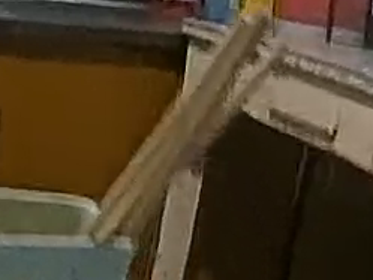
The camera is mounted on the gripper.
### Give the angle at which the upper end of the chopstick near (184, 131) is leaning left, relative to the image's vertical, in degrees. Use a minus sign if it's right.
-38

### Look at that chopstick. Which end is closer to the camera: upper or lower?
upper

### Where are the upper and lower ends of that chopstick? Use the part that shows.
(268, 17) and (94, 242)

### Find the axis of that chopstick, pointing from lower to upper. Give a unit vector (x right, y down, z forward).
(0.63, -0.75, -0.22)

